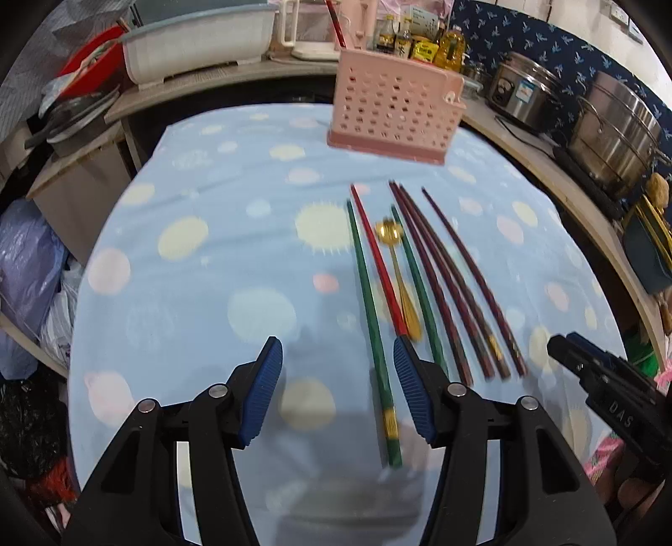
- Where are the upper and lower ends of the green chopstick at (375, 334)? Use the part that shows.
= (347, 199) and (396, 467)
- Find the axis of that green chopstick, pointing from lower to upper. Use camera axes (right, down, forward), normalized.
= (-0.11, -0.81, 0.57)
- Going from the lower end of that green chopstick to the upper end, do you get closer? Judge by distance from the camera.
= no
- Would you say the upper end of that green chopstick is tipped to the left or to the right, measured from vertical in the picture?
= left
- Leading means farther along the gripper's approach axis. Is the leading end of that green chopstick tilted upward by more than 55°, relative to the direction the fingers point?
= no
